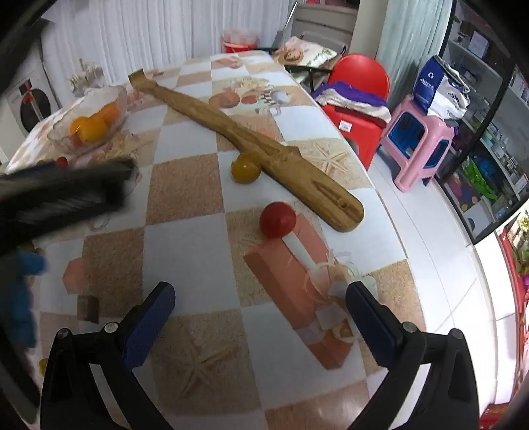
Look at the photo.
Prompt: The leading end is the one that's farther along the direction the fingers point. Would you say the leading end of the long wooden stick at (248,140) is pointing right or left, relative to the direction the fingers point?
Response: left

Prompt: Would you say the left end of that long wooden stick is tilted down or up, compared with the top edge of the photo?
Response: up

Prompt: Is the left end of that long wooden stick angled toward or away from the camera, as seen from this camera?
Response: away

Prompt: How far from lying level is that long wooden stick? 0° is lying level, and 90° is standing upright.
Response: 0 degrees

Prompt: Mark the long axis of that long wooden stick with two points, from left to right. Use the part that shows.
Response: (128,77) and (359,223)

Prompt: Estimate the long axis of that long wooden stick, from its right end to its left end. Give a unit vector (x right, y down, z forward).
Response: x=-0.70, y=-0.62, z=0.35

